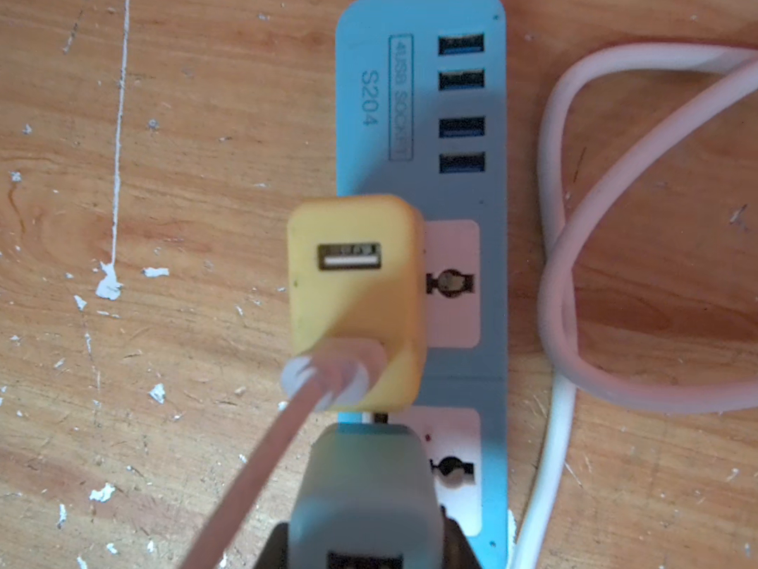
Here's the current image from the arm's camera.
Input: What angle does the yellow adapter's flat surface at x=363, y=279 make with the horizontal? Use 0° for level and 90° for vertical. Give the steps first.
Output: Normal (right, down, forward): (-0.01, 0.07, -1.00)
Up: (-0.13, 0.02, -0.99)
Result: 7°.
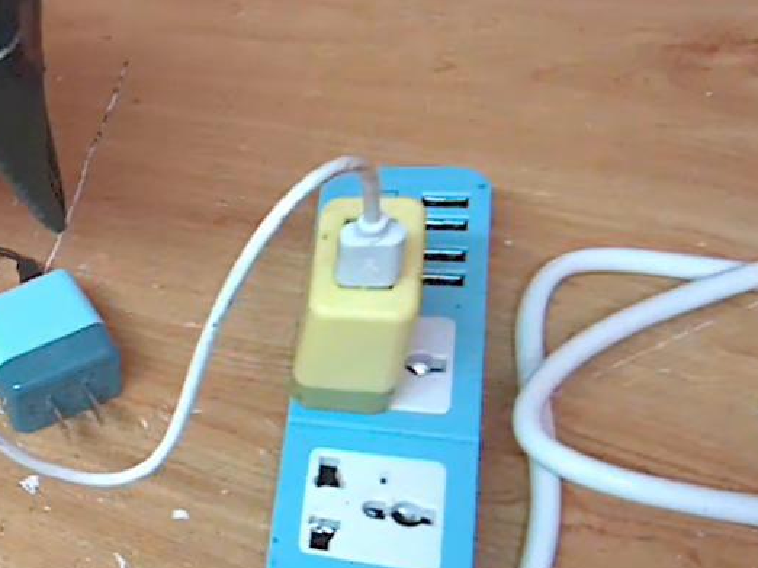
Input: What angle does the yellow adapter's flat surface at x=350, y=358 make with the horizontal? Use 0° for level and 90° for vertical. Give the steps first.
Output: Normal (right, down, forward): (-0.09, 0.75, -0.65)
Up: (0.13, -0.67, -0.73)
Result: 88°.
